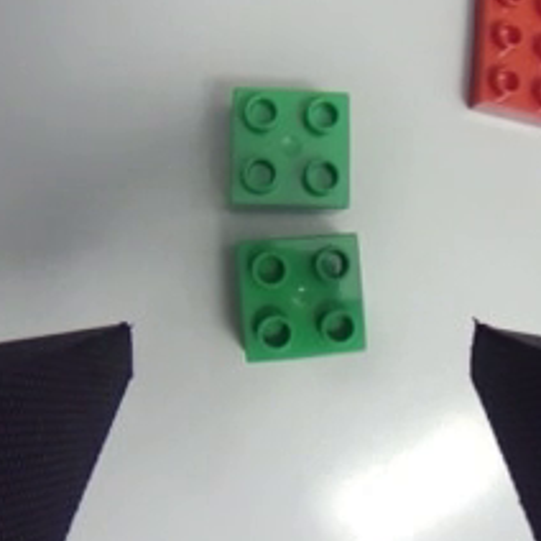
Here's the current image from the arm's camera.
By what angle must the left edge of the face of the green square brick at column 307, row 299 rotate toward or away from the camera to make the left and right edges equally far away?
turn it 7 degrees away from the camera

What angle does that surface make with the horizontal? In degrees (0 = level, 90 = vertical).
1 degree

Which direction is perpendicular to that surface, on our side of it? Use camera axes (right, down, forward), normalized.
[0.06, -0.02, -1.00]

